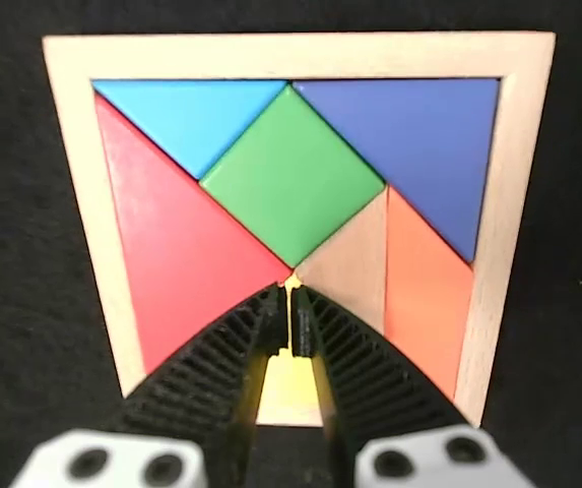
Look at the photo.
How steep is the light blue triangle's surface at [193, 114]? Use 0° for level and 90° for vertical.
2 degrees
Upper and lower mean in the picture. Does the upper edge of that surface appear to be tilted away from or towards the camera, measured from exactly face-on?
towards the camera
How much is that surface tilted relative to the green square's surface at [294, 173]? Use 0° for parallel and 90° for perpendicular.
0 degrees
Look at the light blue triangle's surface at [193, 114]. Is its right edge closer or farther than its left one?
closer
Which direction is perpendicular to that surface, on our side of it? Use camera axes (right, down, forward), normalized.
[-0.12, 0.40, -0.91]
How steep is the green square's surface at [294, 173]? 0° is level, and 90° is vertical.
2 degrees
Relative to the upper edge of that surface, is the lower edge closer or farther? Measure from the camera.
farther
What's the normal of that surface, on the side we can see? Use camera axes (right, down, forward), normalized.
[-0.11, 0.40, -0.91]
